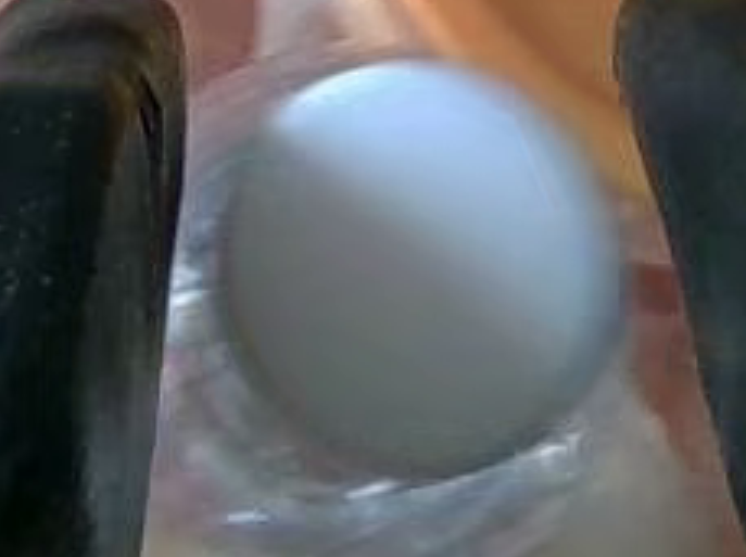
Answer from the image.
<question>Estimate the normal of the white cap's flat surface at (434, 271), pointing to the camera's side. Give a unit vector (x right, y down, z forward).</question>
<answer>x=-0.05, y=-0.33, z=-0.94</answer>
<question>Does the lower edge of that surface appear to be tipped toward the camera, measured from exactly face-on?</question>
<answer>Yes</answer>
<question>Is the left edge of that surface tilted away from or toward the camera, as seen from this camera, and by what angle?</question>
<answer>1 deg away</answer>
